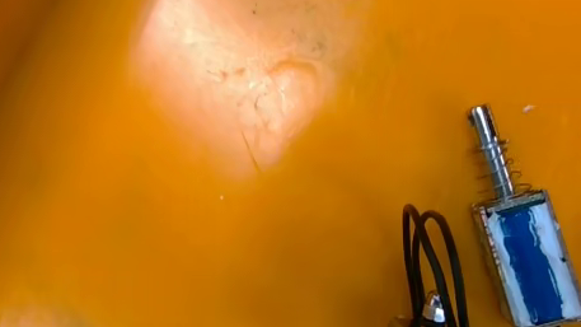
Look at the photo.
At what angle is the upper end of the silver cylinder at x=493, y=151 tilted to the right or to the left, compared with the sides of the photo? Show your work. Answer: Ends: upper x=478, y=105; lower x=507, y=198
Result: 18 degrees left
